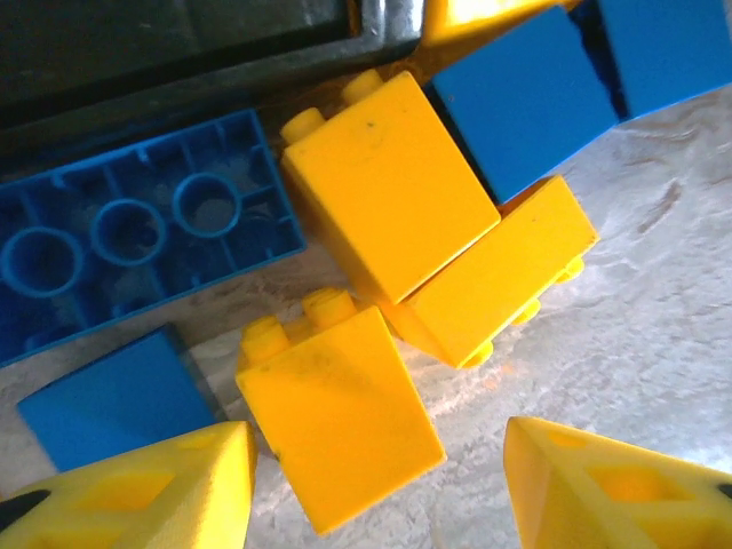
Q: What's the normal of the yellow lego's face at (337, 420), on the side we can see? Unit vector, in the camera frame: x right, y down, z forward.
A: x=0.17, y=0.01, z=-0.99
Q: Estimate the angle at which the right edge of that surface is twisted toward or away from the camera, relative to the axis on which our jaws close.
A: 11 degrees away from the camera.
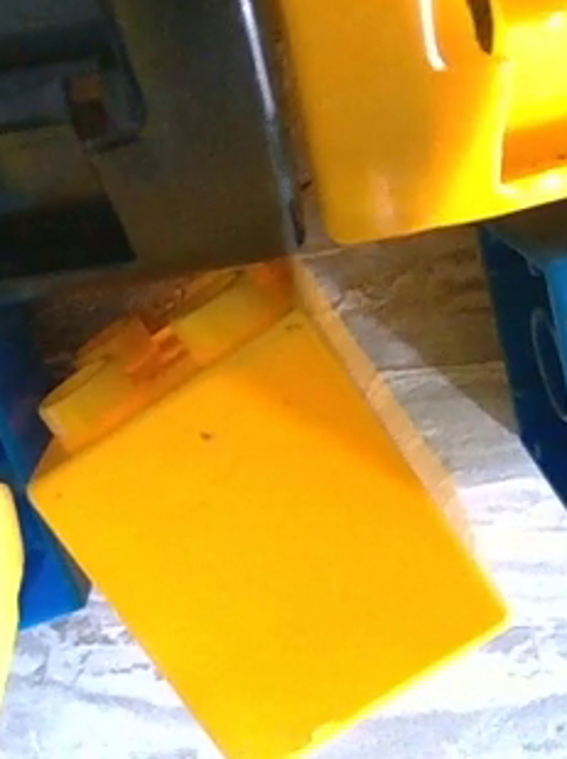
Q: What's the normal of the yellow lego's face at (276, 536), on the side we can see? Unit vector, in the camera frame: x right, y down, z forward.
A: x=0.01, y=0.30, z=-0.95
